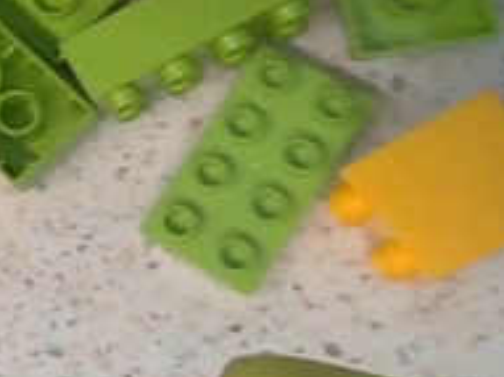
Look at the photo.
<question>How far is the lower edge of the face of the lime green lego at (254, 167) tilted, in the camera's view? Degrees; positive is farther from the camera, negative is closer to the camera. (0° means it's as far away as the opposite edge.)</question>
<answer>-7</answer>
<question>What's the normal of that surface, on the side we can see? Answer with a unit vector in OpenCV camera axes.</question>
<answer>[0.03, -0.10, -0.99]</answer>
